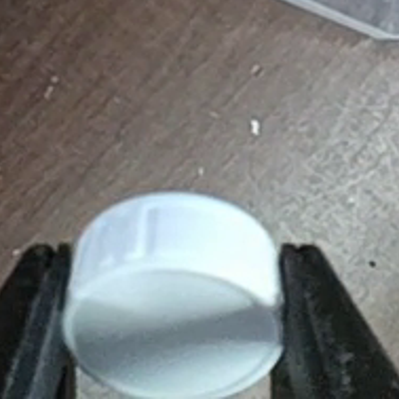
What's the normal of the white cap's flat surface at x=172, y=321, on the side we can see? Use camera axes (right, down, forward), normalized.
x=0.02, y=0.62, z=-0.79
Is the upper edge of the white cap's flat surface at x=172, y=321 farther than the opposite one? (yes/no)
no
